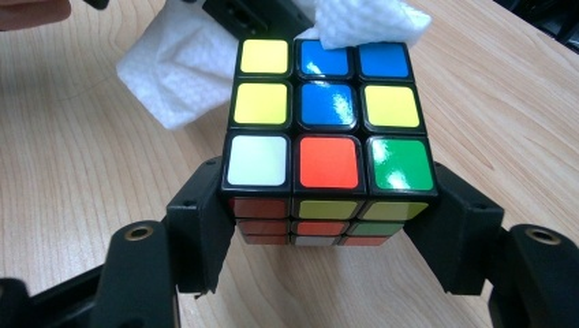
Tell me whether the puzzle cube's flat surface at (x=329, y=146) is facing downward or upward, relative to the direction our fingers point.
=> Up.
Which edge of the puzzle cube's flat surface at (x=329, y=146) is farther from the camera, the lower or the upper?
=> Upper.
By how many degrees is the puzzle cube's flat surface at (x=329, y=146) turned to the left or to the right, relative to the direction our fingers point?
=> 1 degree right.
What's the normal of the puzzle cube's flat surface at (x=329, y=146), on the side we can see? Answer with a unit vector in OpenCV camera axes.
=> x=0.02, y=-0.36, z=-0.93
